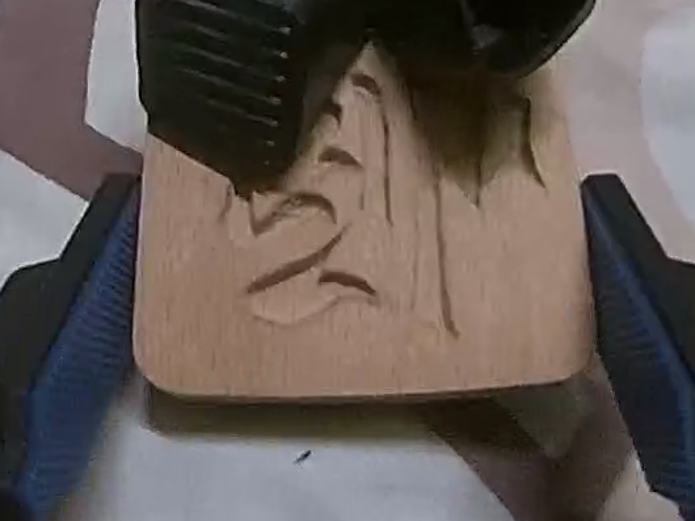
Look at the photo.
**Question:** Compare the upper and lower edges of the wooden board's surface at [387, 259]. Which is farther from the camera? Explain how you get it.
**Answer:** Normal (right, down, forward): x=0.06, y=-0.16, z=-0.99
Result: Upper.

